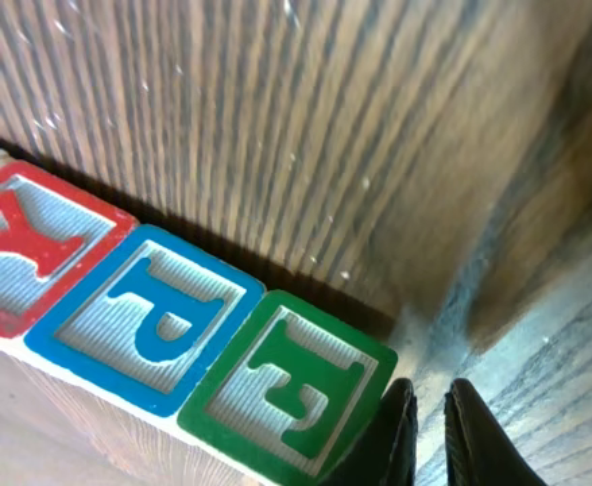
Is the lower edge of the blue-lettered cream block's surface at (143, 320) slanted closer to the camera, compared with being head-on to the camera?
Yes
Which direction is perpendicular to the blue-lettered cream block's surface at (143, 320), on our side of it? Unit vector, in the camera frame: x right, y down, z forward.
x=-0.01, y=-0.44, z=-0.90
